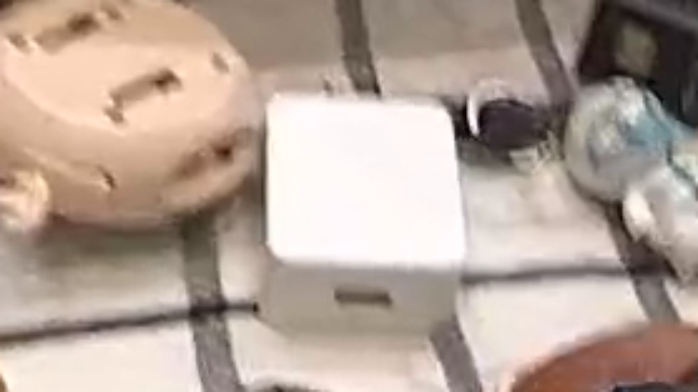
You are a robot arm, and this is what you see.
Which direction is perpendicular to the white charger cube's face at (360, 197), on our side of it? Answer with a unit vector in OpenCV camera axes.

[0.14, -0.69, -0.71]

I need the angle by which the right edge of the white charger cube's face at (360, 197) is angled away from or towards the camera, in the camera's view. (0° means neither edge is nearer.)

away from the camera by 11°

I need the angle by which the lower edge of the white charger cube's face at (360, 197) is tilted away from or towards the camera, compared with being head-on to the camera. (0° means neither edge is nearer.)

towards the camera by 44°

